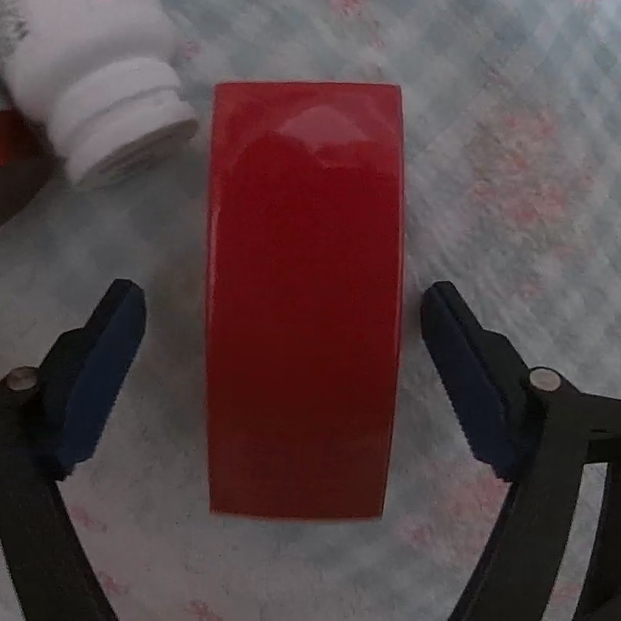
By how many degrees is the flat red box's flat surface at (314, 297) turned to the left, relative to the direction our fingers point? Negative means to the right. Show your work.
Normal (right, down, forward): x=0.05, y=0.19, z=-0.98
Fingers: x=-0.06, y=-0.55, z=0.83
Result: 1
